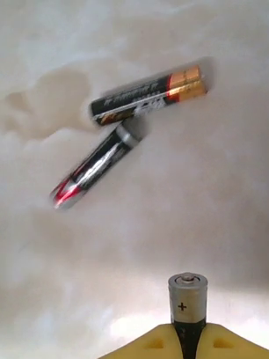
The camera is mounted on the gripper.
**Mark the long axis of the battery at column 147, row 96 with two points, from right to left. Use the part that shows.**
column 203, row 78 and column 90, row 115

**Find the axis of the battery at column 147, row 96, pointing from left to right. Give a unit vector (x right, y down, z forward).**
x=0.89, y=-0.23, z=-0.39

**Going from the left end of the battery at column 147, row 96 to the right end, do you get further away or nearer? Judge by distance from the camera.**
Nearer

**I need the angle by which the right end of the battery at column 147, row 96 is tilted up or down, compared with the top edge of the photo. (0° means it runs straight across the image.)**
18 degrees up

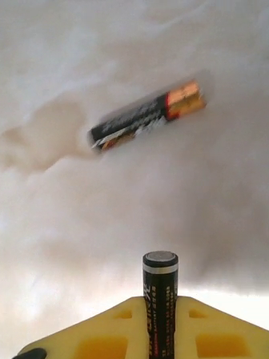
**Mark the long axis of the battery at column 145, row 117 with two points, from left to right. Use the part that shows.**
column 91, row 144 and column 201, row 91

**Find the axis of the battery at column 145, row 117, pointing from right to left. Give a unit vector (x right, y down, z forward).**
x=-0.86, y=0.36, z=0.35

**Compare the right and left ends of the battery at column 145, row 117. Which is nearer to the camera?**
Right

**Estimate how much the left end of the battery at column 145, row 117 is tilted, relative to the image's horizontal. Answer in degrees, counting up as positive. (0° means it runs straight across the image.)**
-26

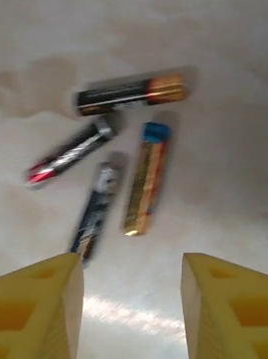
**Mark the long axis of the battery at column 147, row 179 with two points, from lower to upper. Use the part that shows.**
column 134, row 236 and column 160, row 123

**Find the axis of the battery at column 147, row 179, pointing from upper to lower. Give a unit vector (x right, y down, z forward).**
x=-0.22, y=0.95, z=0.24

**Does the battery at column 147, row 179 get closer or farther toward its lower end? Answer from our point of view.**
Farther

